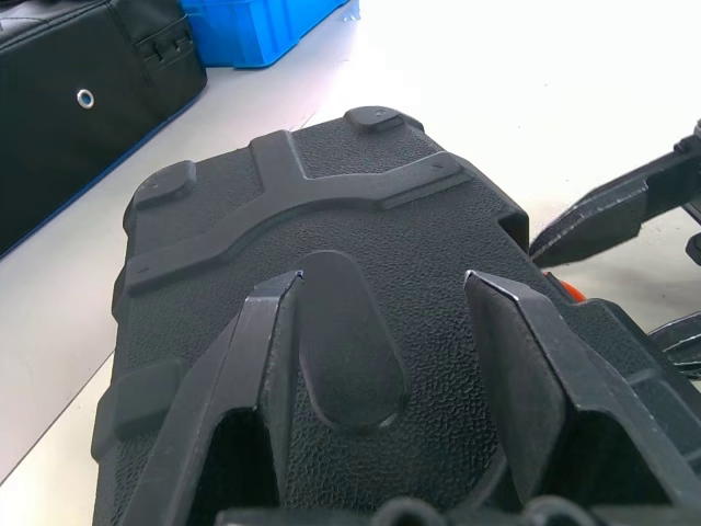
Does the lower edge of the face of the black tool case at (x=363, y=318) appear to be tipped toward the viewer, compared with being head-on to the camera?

Yes

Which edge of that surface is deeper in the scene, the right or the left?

Left

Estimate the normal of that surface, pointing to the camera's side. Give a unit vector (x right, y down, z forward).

(-0.17, -0.68, -0.71)

